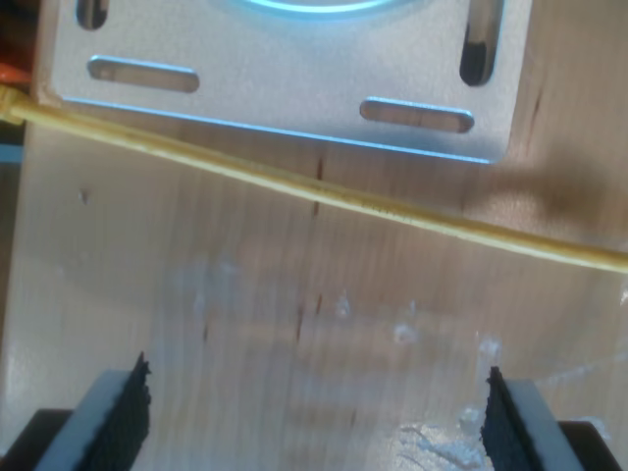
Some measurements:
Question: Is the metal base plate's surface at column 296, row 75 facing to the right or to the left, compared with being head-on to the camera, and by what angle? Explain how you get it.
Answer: Normal (right, down, forward): [-0.02, 0.14, -0.99]
Result: Left by 3 degrees

